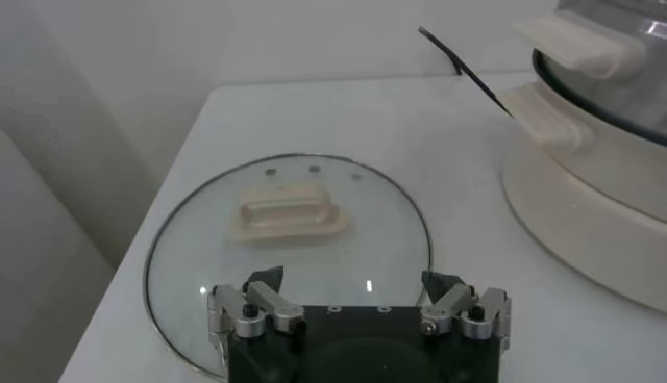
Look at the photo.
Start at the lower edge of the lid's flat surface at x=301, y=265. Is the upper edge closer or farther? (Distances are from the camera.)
farther
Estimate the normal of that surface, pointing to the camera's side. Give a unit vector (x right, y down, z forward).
[-0.03, -0.72, -0.69]
